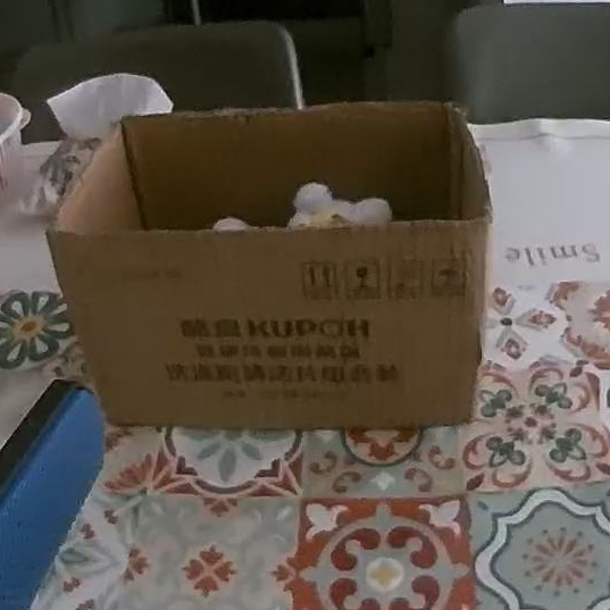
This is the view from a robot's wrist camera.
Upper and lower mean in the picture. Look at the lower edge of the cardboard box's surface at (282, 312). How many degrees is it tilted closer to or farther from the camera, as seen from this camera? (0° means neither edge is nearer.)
41 degrees farther from the camera

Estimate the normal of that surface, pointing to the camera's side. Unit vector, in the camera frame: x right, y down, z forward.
x=-0.08, y=0.64, z=-0.76

